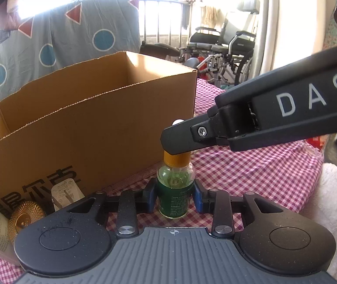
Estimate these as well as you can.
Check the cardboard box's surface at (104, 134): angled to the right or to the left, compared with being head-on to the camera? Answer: to the right
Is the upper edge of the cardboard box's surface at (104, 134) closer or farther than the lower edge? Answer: closer
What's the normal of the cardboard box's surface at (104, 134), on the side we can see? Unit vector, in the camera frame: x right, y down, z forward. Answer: x=0.57, y=0.54, z=-0.62
